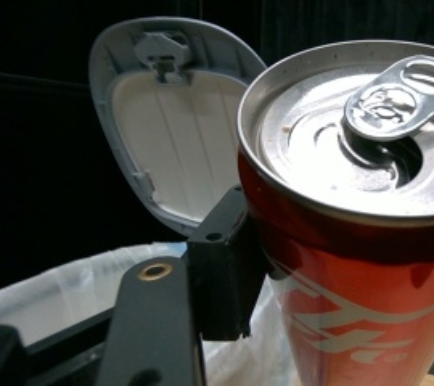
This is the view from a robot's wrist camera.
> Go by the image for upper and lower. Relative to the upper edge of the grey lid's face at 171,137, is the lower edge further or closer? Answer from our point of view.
Further
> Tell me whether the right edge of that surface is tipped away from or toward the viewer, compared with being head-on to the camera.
Toward the viewer
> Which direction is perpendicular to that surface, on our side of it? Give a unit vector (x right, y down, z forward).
(-0.51, 0.52, -0.69)
